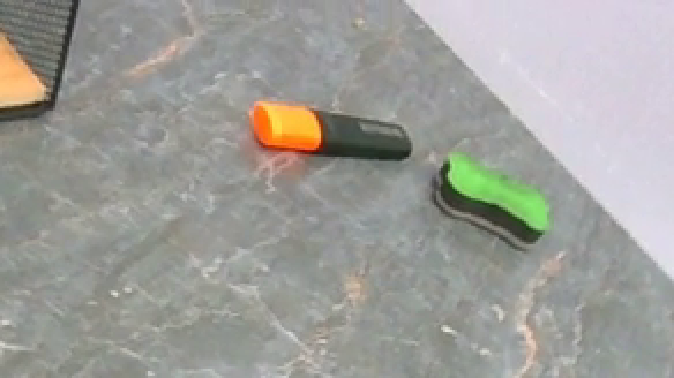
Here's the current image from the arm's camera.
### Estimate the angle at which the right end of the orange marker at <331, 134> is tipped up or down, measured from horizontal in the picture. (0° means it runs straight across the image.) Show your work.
Ends: right <412, 145>; left <251, 123>
Result: 8° down

